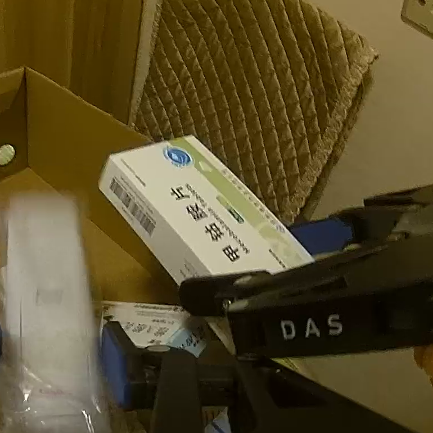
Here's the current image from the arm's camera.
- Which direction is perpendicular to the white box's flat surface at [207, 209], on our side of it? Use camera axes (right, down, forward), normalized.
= x=0.41, y=-0.65, z=-0.64
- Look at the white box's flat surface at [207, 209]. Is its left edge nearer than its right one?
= Yes.
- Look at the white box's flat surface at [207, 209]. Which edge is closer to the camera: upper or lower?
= The lower edge.
